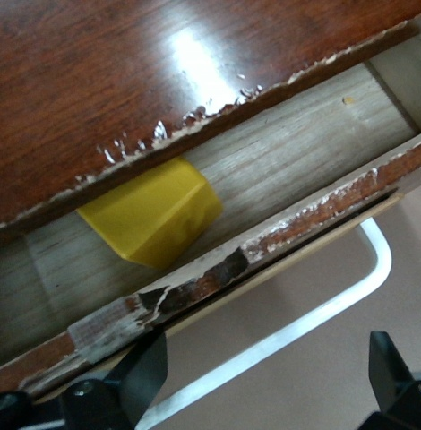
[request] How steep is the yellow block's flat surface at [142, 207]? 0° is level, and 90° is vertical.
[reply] 19°.
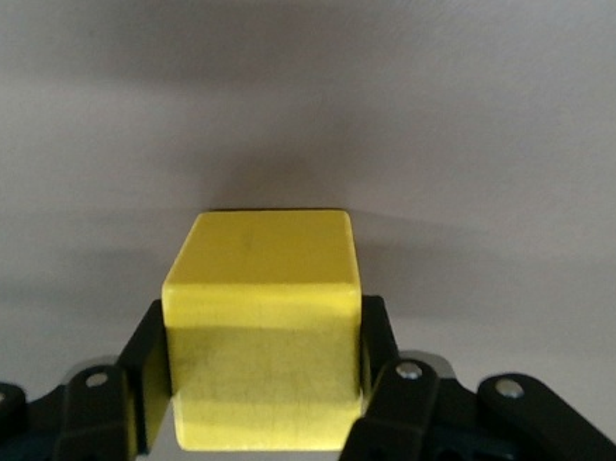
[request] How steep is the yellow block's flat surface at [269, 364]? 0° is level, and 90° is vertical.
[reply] 4°.
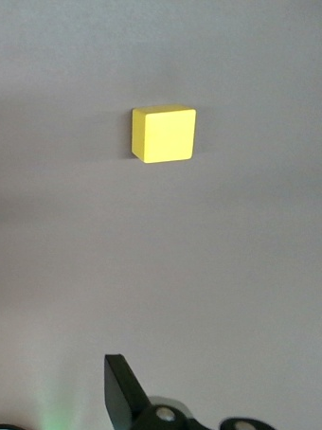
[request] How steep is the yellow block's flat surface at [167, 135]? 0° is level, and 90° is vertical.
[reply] 3°.
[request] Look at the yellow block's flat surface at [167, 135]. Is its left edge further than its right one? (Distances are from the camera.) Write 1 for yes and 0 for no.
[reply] 0
